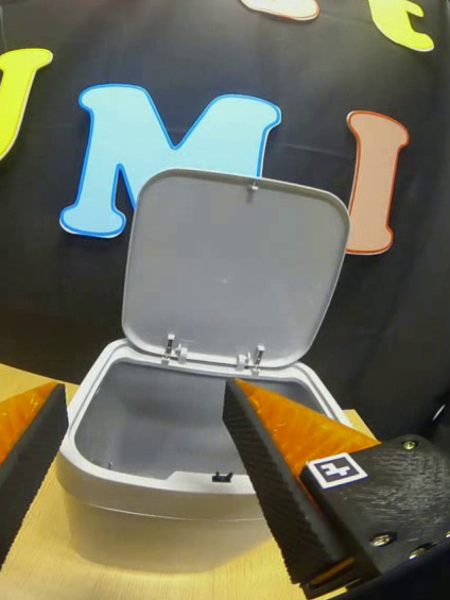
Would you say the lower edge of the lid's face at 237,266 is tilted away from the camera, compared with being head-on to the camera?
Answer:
yep
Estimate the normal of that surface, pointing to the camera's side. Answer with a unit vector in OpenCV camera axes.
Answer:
x=0.06, y=0.44, z=-0.90
